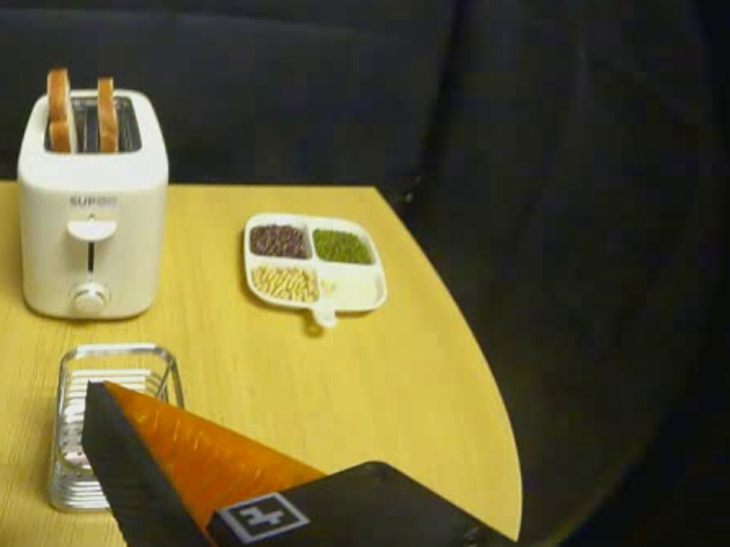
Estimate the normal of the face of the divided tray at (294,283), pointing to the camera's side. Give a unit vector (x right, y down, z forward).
[0.32, -0.70, -0.64]
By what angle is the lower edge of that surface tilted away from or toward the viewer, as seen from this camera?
Toward by 45°.
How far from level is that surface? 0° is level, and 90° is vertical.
4°.
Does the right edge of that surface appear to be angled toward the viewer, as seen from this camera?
No.
